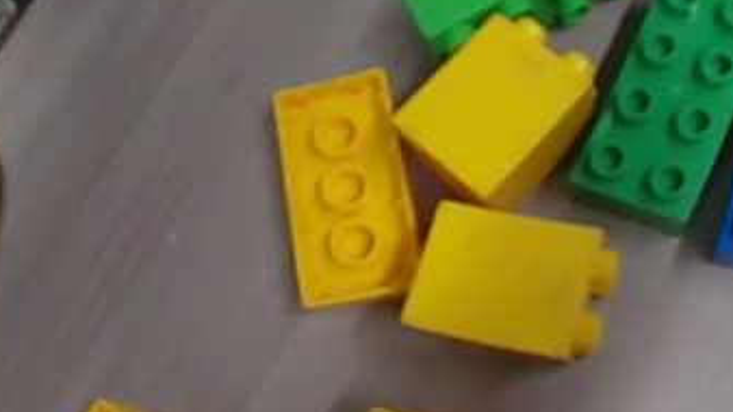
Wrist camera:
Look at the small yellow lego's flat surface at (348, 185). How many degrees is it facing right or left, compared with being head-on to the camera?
Left by 16 degrees.
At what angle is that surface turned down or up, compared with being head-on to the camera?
Up by 17 degrees.
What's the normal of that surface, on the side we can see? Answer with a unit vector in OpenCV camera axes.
(-0.24, -0.26, -0.93)
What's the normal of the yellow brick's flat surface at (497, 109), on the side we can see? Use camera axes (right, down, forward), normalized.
(-0.25, -0.26, -0.93)
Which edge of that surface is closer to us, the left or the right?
Right.
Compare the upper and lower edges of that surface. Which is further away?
Upper.
